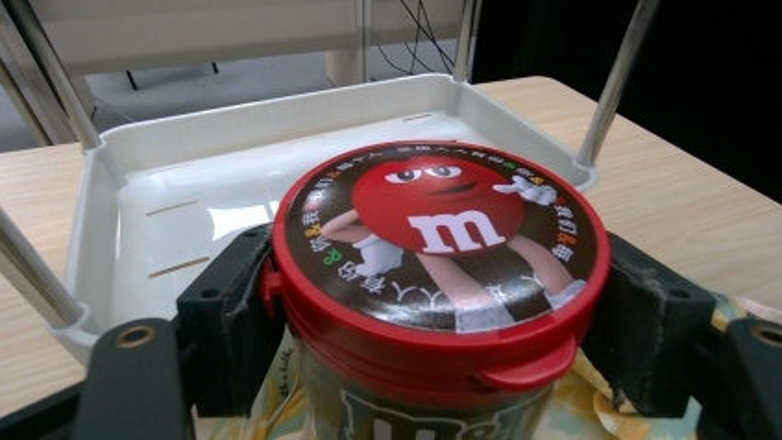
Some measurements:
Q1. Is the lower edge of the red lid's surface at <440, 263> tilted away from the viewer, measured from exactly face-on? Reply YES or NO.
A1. NO

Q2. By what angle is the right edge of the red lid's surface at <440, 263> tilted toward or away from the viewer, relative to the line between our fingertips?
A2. away by 1°

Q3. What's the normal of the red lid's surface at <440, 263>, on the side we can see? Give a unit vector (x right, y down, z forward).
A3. (0.02, -0.79, -0.61)

